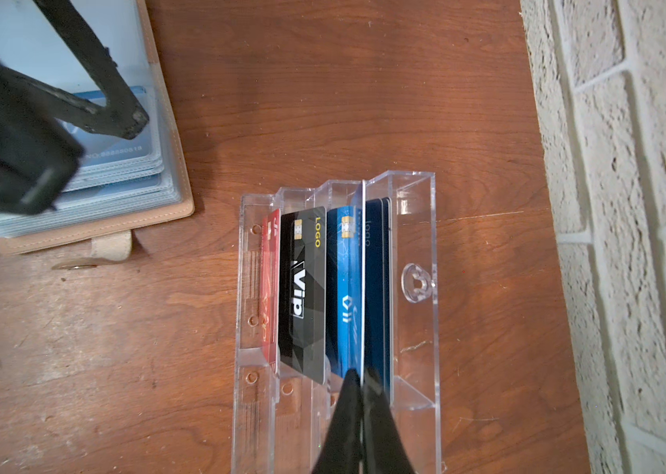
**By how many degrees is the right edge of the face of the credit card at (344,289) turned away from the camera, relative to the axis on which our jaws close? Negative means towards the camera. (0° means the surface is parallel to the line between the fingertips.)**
-45

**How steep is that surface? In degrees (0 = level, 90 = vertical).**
60 degrees

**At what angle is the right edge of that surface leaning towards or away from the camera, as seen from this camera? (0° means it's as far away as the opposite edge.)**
towards the camera by 49 degrees

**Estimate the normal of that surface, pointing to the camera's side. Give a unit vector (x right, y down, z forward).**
[-0.78, -0.08, -0.62]

